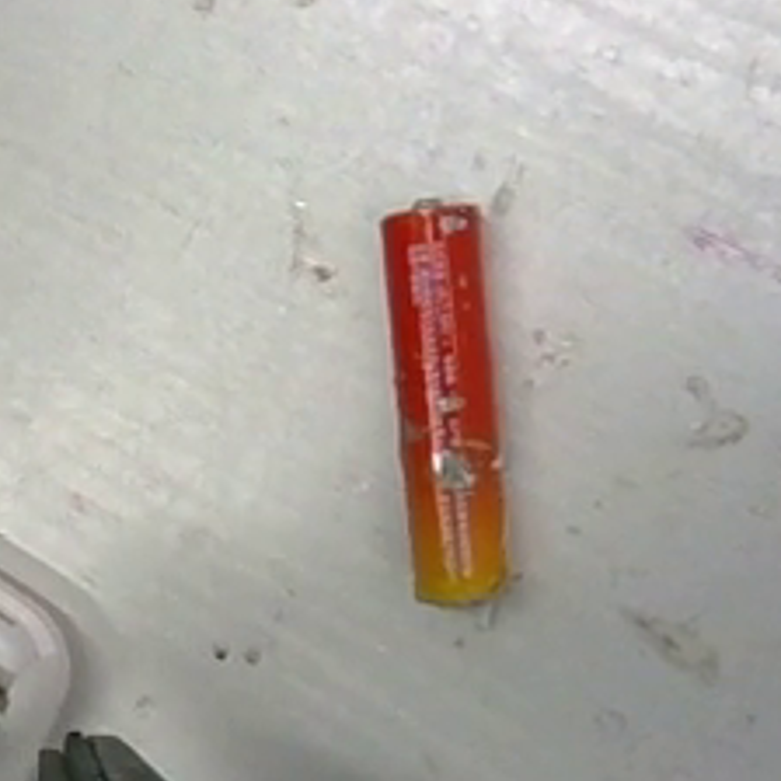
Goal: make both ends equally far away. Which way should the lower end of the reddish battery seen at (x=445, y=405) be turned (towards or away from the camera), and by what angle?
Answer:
0 deg.
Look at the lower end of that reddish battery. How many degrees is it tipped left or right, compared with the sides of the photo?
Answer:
Right by 6 deg.
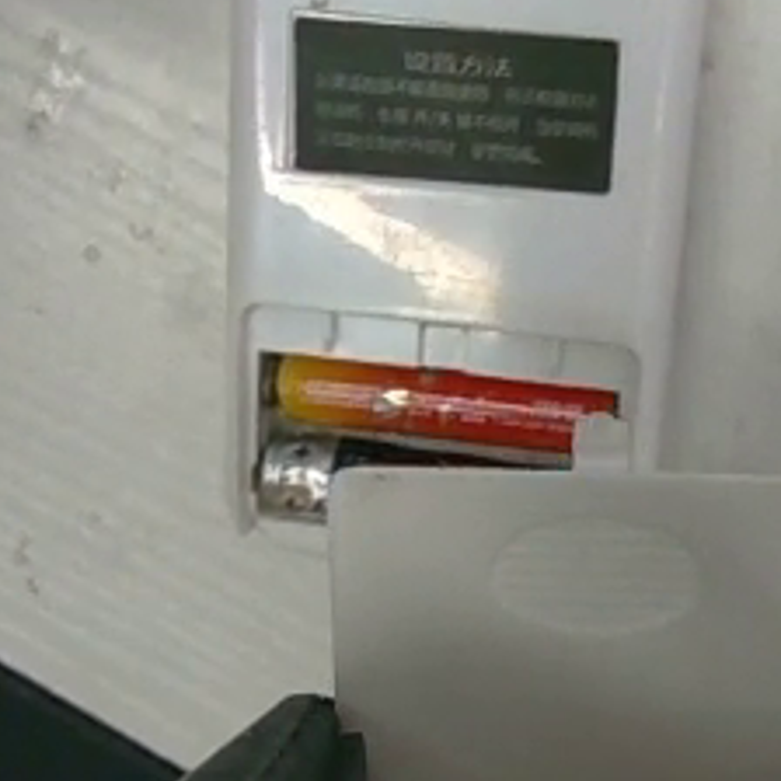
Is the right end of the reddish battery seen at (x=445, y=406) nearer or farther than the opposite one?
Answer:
Nearer.
